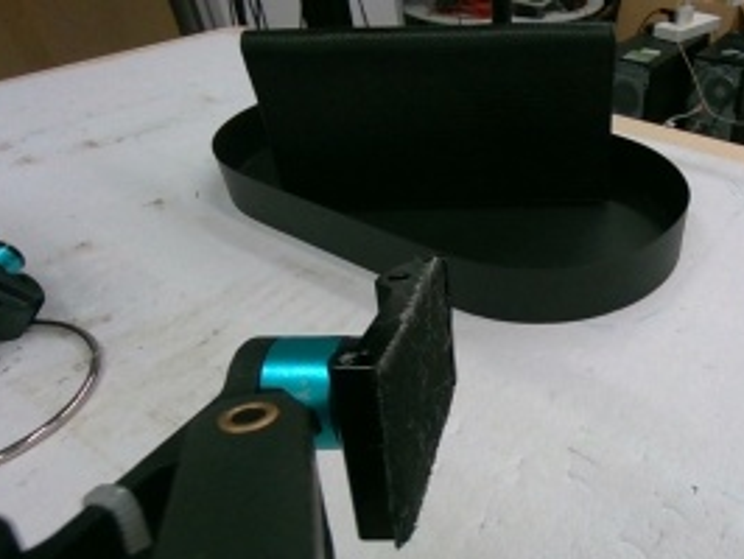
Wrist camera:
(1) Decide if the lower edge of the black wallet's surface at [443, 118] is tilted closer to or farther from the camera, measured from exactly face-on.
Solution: Farther from the camera.
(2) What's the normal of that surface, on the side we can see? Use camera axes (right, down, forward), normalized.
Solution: x=-0.19, y=0.54, z=-0.82
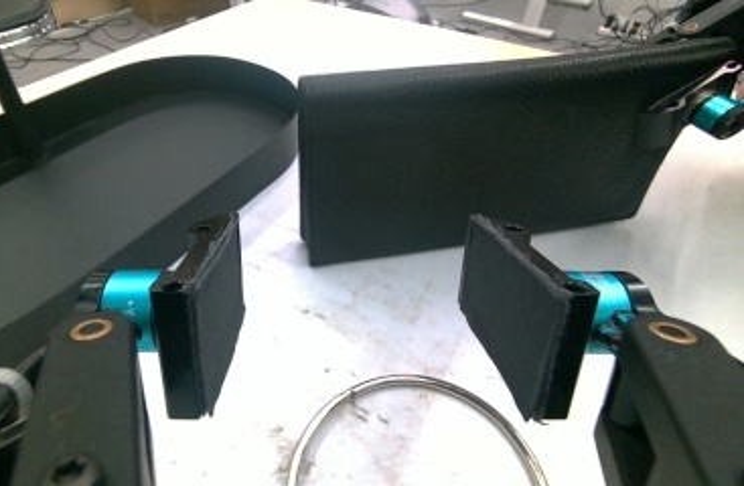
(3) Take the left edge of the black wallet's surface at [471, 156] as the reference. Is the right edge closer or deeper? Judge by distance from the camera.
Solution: Deeper.
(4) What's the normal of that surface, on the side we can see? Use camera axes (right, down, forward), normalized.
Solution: x=0.29, y=0.62, z=-0.73
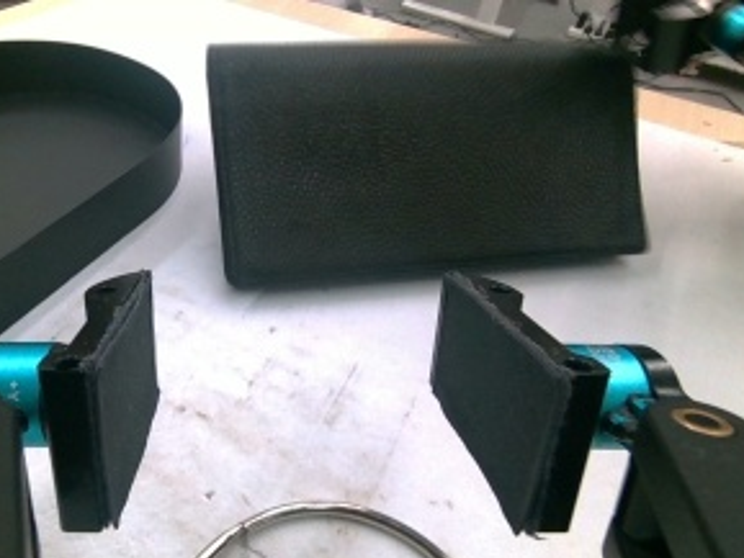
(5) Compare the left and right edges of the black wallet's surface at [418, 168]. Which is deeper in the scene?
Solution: The right edge.
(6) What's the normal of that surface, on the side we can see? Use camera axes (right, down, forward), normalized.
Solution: x=0.35, y=-0.01, z=-0.94
